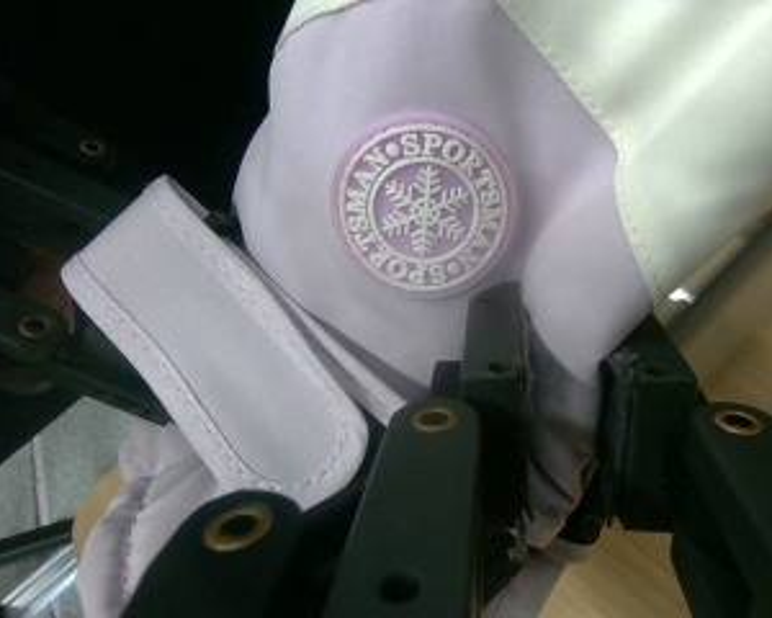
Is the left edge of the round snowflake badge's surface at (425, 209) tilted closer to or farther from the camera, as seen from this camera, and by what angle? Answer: 5° farther.
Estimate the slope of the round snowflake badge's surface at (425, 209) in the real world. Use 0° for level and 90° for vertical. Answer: 53°.
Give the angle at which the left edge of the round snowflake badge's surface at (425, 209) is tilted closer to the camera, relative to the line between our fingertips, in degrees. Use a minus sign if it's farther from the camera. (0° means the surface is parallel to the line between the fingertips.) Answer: 2
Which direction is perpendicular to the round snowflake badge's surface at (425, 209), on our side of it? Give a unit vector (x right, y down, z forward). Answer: x=-0.15, y=0.30, z=-0.94
